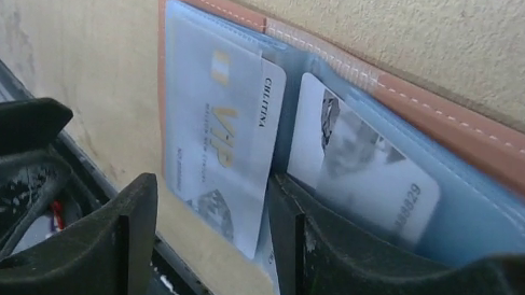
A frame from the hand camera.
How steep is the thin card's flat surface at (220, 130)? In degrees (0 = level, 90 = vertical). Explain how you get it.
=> Normal (right, down, forward): [-0.70, 0.34, -0.63]
Up: [-0.72, 0.31, -0.62]
Result: 2 deg
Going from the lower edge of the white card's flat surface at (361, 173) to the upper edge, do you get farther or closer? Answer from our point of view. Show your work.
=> Normal (right, down, forward): [-0.77, 0.26, -0.58]
Result: closer
